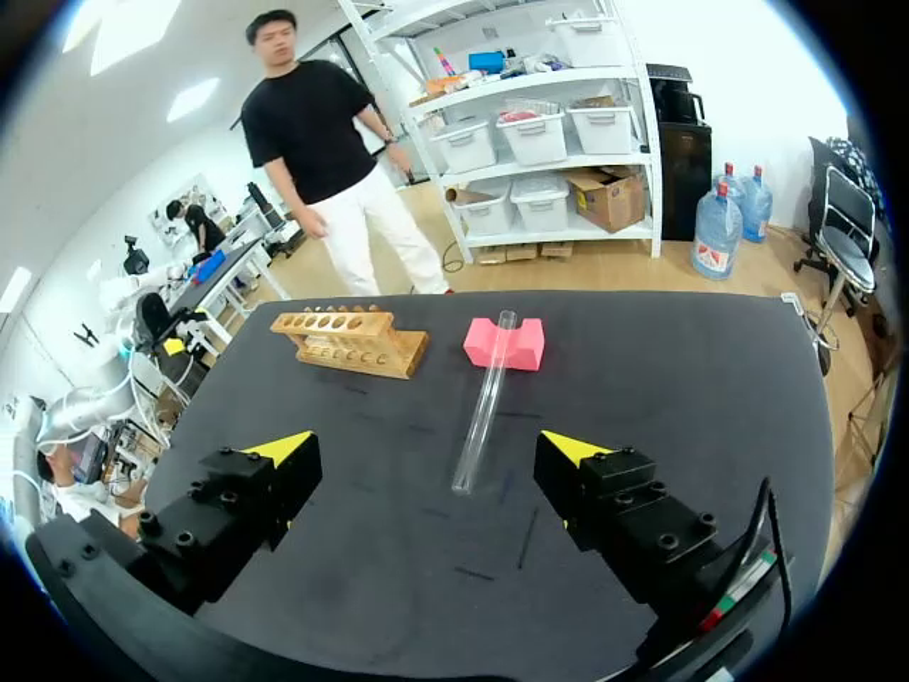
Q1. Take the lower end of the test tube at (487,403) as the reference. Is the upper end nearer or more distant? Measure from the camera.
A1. More distant

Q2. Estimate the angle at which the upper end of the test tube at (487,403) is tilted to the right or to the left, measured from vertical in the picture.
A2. 15° right

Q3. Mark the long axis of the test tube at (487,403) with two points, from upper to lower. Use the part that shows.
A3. (510,310) and (460,494)

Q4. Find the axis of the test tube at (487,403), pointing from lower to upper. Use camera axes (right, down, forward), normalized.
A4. (0.28, -0.87, 0.41)

